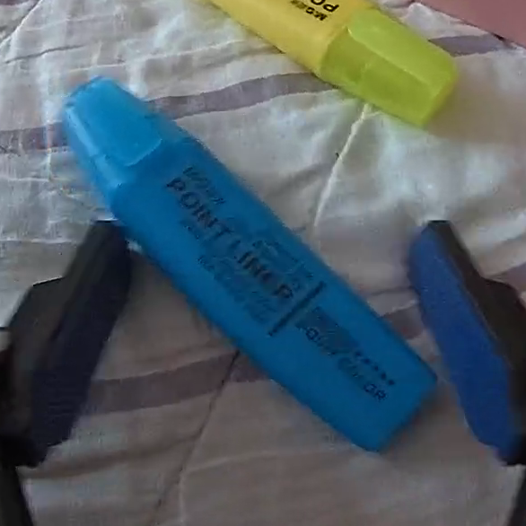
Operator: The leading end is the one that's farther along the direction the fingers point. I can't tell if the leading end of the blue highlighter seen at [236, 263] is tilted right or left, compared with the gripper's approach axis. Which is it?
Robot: Left.
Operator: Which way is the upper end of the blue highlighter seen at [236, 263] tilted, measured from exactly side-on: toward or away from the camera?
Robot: Away.
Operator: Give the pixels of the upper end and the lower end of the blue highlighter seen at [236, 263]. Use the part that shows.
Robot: [77, 88] and [406, 424]
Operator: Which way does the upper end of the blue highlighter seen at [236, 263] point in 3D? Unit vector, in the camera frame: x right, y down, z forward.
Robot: [-0.69, -0.70, 0.18]
